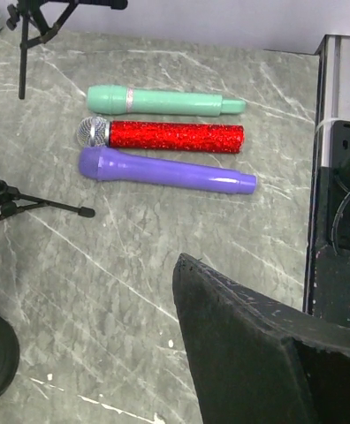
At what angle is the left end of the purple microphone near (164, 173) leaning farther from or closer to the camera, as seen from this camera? closer to the camera by 3°
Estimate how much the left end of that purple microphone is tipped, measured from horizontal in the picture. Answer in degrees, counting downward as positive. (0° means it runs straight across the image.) -8
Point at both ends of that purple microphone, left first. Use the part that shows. (79, 160) and (256, 186)
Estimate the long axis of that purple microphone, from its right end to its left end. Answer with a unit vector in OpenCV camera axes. [-0.98, -0.16, -0.10]
